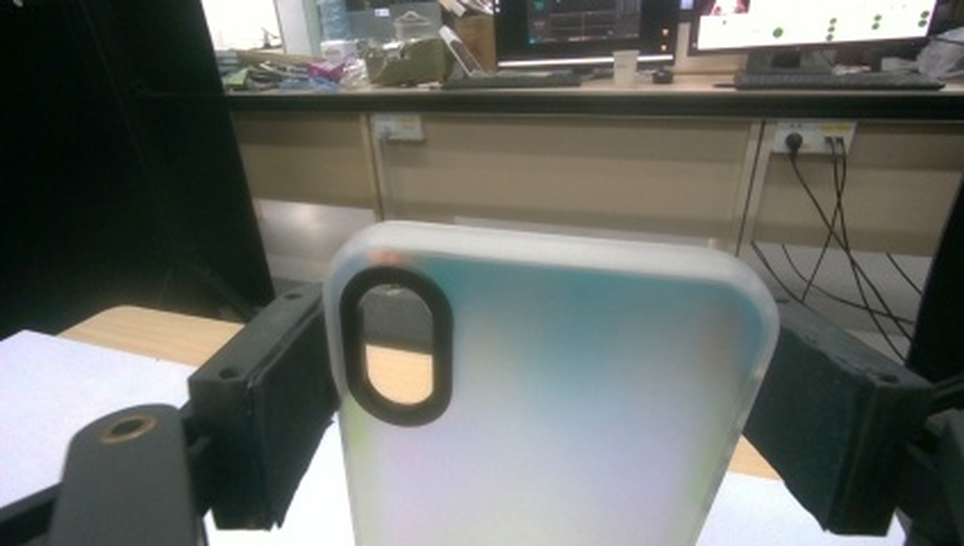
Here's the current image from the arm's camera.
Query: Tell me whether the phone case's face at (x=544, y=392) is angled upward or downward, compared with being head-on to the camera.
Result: downward
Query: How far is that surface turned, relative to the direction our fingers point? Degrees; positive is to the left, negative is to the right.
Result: 6
